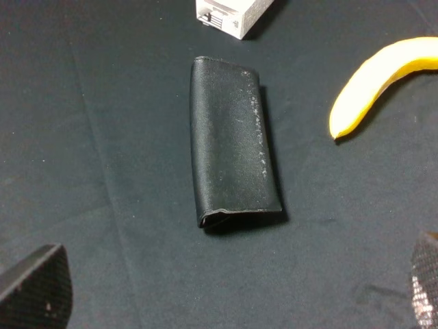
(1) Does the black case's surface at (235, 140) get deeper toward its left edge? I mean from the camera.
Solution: no
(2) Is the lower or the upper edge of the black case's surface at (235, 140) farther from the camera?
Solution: the upper edge
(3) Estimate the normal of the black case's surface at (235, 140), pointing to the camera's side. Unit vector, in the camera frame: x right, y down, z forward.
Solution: (0.32, -0.49, -0.81)
